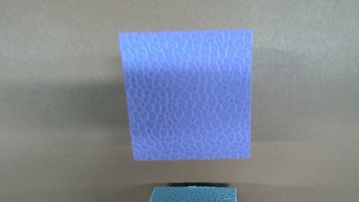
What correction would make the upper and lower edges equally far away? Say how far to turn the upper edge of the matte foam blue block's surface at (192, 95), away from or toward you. turn it 3 degrees away from me
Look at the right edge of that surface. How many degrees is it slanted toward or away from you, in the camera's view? 4 degrees toward
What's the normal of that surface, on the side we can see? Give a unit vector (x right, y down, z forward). [-0.12, 0.07, -0.99]
